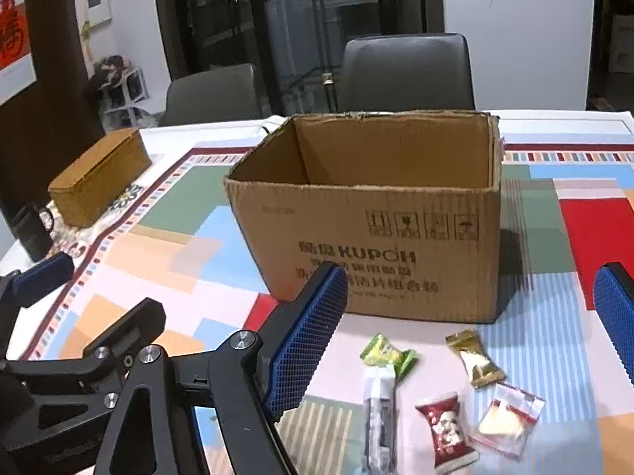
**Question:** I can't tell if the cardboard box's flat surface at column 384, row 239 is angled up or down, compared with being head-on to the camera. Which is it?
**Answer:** down

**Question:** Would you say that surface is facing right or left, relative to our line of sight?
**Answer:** left

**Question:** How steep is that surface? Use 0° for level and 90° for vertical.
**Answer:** 88 degrees

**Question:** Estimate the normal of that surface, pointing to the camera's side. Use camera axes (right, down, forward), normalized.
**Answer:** [-0.39, 0.65, -0.65]

